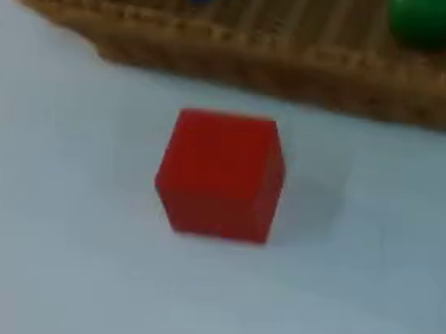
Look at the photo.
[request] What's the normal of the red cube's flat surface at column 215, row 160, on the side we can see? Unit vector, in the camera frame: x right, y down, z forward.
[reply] (-0.14, -0.58, -0.80)
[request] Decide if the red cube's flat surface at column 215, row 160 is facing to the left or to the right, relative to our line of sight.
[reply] Left
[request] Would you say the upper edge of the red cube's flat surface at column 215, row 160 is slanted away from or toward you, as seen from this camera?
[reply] Away
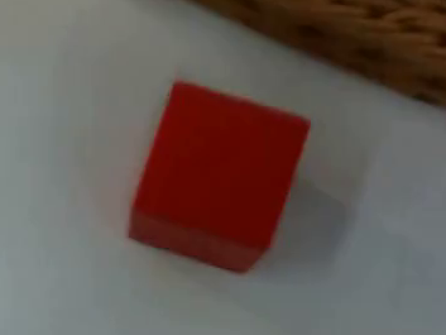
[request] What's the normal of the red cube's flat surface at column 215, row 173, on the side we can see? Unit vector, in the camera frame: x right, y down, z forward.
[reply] (0.12, -0.31, -0.94)
